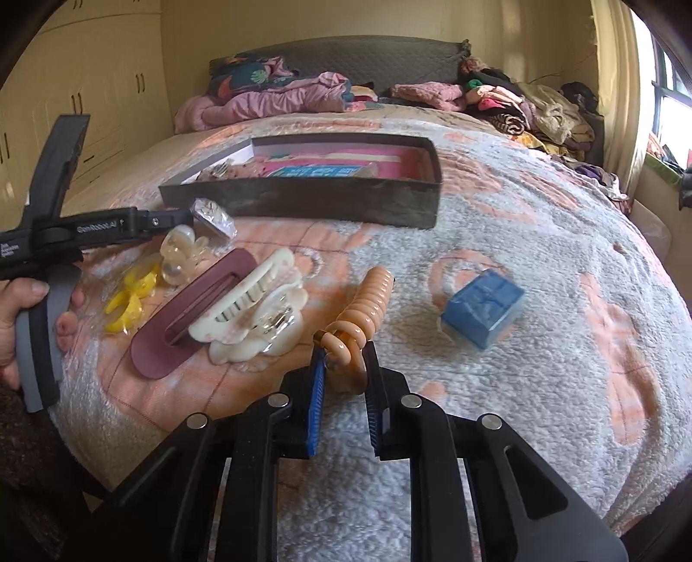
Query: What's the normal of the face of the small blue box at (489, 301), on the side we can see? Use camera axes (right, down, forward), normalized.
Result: [-0.07, -0.74, -0.67]
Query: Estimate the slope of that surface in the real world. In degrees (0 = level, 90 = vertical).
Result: 1 degree
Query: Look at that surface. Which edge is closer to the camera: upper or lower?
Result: the lower edge
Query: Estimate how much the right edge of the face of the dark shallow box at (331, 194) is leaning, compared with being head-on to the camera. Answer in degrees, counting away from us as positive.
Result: -16
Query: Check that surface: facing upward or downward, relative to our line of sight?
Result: downward
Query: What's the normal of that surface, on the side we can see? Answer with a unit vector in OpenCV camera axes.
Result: [-0.22, 0.64, -0.74]
